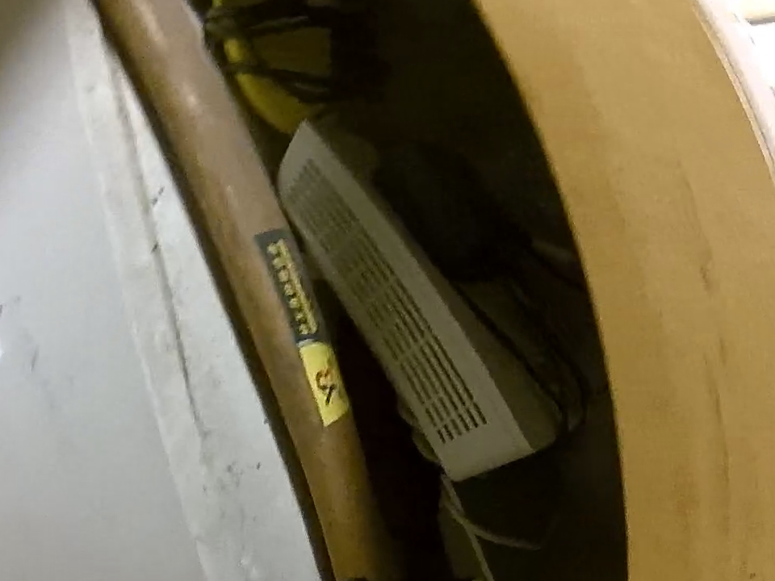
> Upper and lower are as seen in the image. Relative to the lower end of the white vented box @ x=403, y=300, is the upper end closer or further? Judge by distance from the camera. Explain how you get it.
Ends: upper x=281, y=142; lower x=507, y=471
Axis, lower to upper (right, down, forward): [-0.54, -0.77, 0.32]
Result: further
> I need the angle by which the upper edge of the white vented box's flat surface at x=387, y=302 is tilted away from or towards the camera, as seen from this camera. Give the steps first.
Normal (right, down, forward): [-0.57, 0.03, -0.82]
Result: towards by 3 degrees
